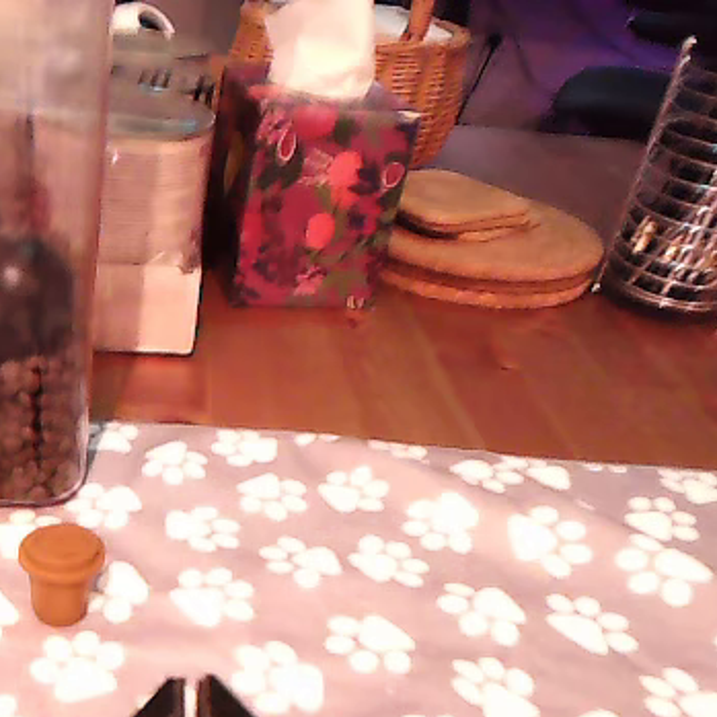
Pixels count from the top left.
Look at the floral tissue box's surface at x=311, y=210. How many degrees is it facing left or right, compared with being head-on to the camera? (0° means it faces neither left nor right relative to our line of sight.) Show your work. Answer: Normal (right, down, forward): (0.29, 0.48, -0.83)
Result: right by 16 degrees
